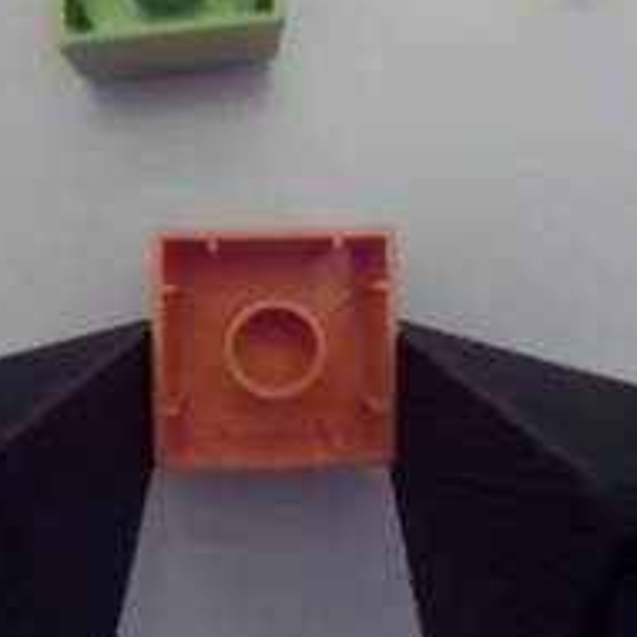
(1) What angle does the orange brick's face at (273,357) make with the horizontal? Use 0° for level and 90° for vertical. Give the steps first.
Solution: Normal (right, down, forward): [0.12, 0.03, -0.99]
Up: [0.12, 0.06, -0.99]
Result: 2°.
